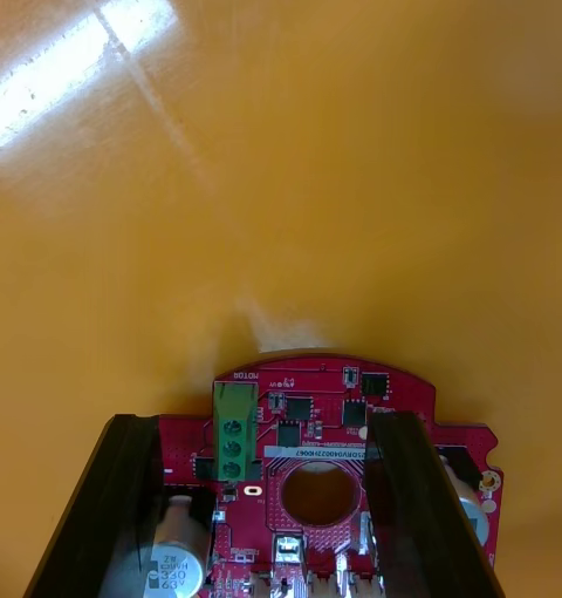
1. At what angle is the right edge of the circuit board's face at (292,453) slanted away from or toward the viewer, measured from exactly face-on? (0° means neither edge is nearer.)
Away by 1 degree
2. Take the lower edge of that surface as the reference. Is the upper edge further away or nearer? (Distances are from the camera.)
Nearer
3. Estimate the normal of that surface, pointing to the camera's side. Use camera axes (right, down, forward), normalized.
[0.00, 0.32, -0.95]
